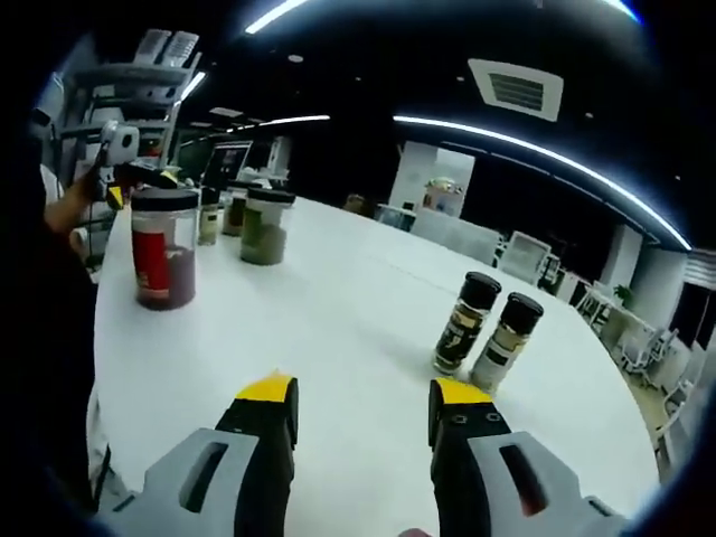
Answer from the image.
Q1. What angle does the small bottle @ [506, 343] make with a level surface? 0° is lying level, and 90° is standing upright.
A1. 86°.

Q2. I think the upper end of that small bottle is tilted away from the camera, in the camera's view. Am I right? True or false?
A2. False.

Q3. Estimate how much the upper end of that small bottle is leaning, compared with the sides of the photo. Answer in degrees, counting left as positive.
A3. -32

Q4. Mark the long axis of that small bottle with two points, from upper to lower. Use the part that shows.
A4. [530, 298] and [477, 386]

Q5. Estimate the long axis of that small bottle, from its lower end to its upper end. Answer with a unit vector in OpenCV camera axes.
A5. (0.30, -0.91, -0.30)

